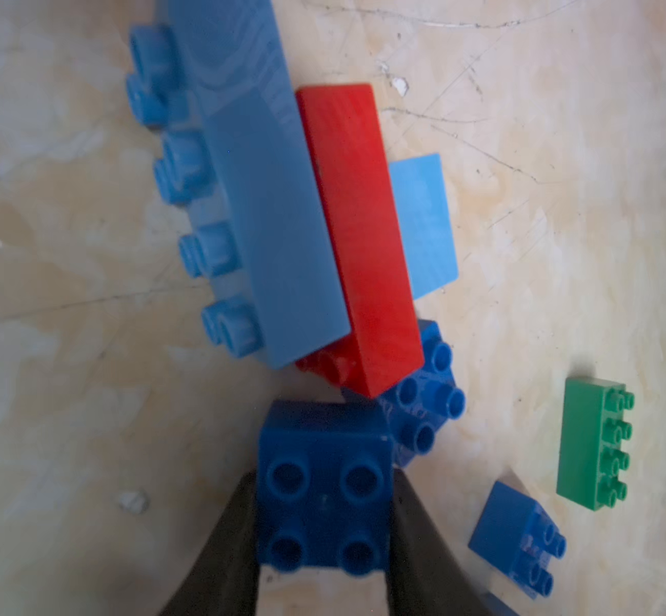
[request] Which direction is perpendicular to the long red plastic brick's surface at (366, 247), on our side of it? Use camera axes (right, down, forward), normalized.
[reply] [0.53, 0.08, -0.84]
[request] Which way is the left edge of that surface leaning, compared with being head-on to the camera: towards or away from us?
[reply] Towards.
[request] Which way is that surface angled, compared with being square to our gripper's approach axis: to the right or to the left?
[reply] Right.
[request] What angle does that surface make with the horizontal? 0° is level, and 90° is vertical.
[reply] 3°.
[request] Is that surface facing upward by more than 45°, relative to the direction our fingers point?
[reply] No.
